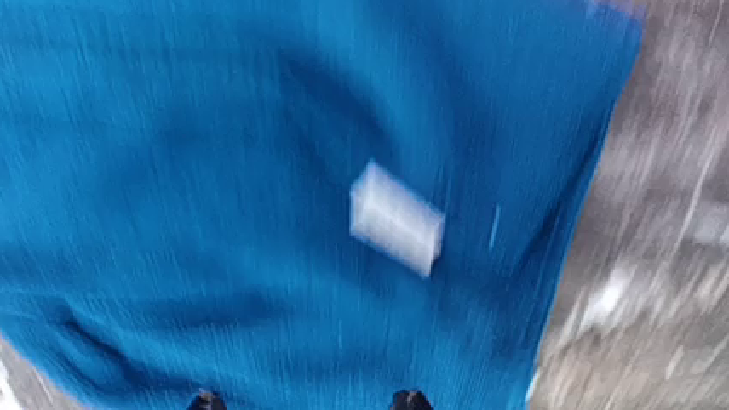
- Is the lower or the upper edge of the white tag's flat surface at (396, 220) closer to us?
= Upper.
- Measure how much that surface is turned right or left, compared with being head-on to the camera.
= 0°.
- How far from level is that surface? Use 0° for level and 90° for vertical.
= 2°.
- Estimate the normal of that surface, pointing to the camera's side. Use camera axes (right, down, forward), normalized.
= x=-0.04, y=0.22, z=-0.98
